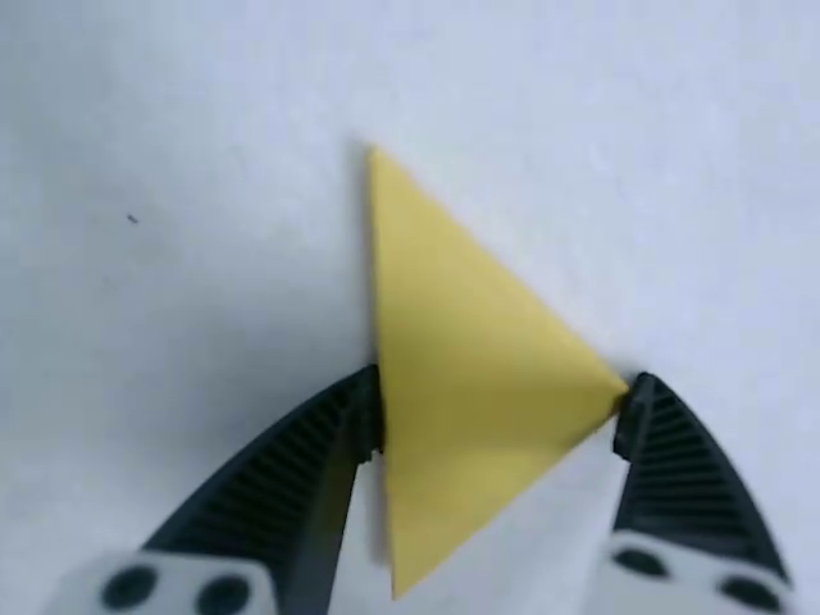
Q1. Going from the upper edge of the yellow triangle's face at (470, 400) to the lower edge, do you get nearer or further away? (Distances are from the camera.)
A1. further away

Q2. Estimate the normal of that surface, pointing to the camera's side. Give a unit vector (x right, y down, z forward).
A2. (-0.02, 0.35, -0.94)

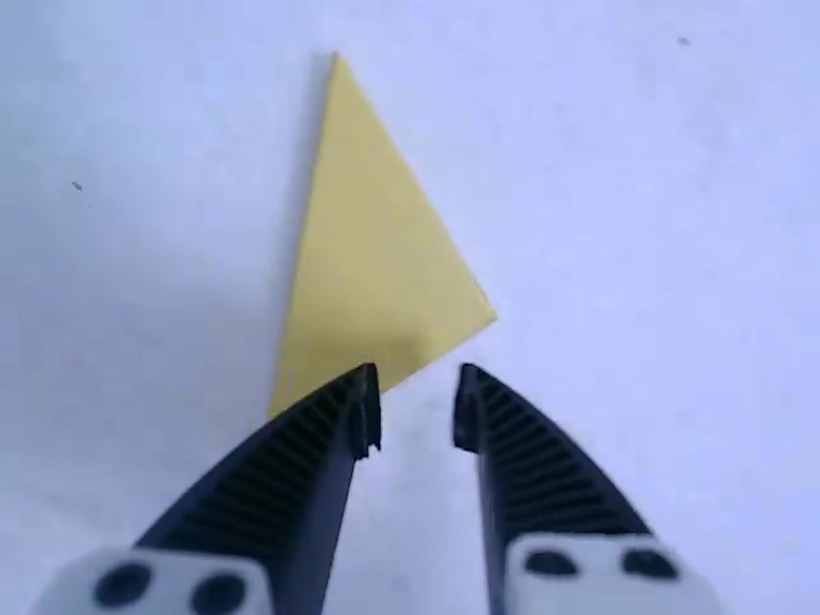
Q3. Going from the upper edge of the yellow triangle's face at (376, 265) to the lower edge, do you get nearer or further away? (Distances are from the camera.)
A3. further away

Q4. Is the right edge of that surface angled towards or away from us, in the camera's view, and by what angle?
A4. away by 5 degrees

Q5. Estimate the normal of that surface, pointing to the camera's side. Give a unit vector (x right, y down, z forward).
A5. (0.15, 0.29, -0.95)

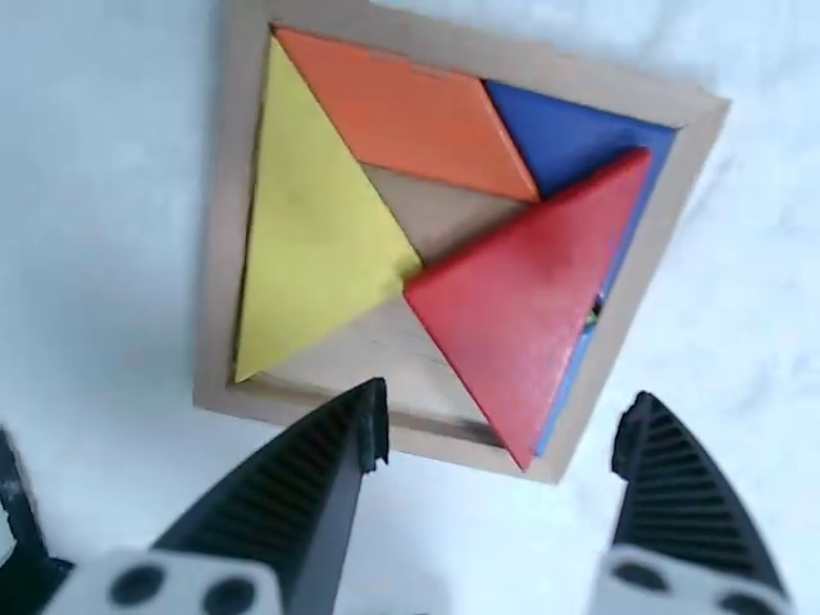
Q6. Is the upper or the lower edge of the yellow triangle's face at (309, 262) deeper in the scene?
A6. lower

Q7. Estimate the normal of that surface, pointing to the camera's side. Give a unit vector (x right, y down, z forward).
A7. (0.04, 0.49, -0.87)

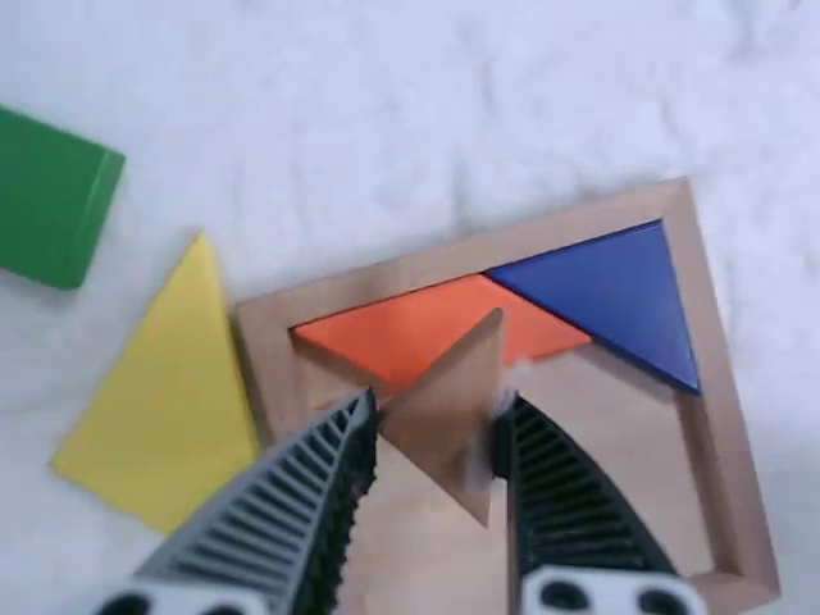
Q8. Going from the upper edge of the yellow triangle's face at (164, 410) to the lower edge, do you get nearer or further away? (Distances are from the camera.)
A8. further away

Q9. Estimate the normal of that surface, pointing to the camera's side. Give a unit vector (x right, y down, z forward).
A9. (0.08, 0.17, -0.98)

